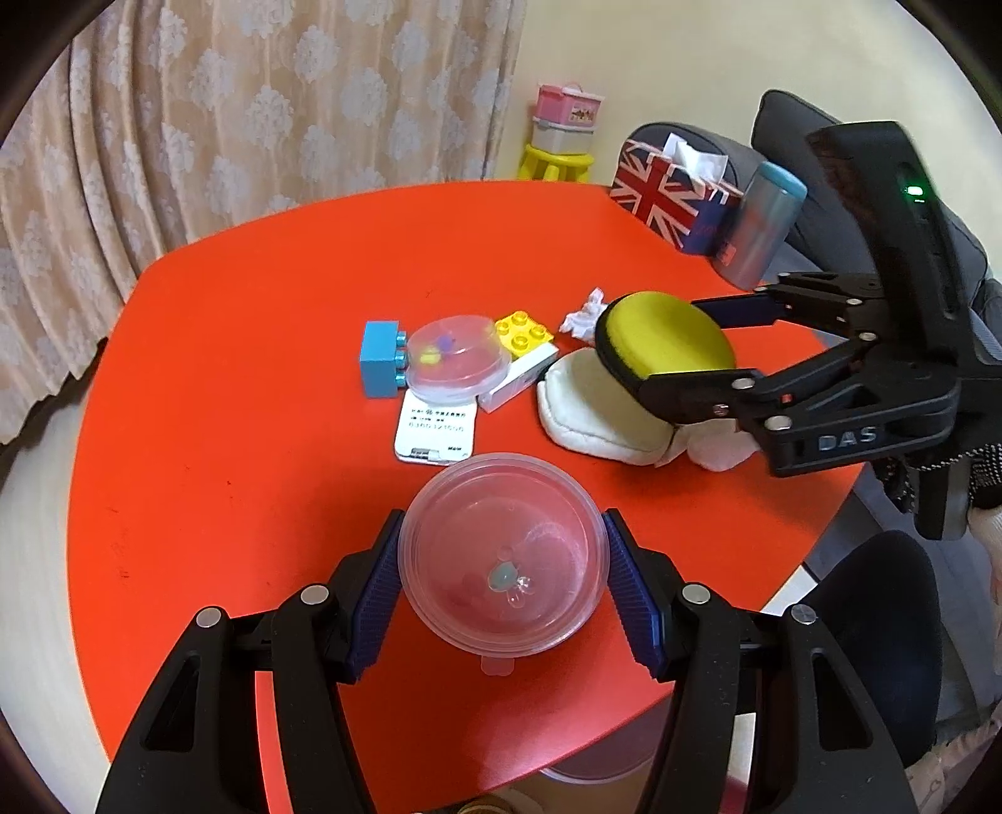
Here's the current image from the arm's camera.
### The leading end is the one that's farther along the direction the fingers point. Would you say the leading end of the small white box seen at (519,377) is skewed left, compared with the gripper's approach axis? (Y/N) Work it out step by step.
Ends: right (554,345); left (483,410)
Axis, left to right (right, down, forward): (0.68, -0.64, 0.36)
Fingers: (0.00, -0.22, 0.98)
Result: N

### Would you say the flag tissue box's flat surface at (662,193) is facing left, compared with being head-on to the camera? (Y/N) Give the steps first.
Normal (right, down, forward): (-0.92, 0.23, -0.32)
Result: Y

